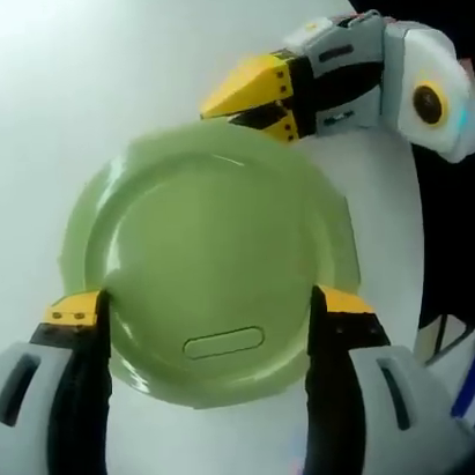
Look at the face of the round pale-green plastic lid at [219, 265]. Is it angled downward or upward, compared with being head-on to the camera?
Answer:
Downward
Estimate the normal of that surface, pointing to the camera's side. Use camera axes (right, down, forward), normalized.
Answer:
(0.12, 0.08, -0.99)
